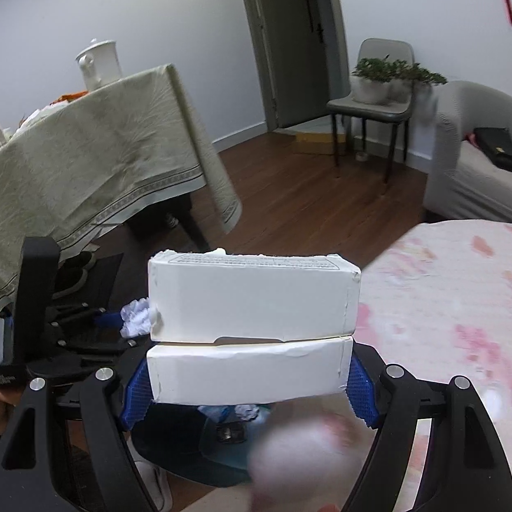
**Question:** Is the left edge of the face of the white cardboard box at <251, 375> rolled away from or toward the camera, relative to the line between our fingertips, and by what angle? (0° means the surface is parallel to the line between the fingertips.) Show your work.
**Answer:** Normal (right, down, forward): x=0.11, y=0.08, z=-0.99
Line between the fingertips: x=1.00, y=0.00, z=0.03
Result: toward by 5 deg

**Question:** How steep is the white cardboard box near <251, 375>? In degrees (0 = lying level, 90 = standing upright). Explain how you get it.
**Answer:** Ends: left <146, 371>; right <355, 364>
Axis, right to left (right, down, forward): x=-0.99, y=-0.01, z=-0.11
Up: x=-0.15, y=-0.70, z=-0.69
Result: 13 deg

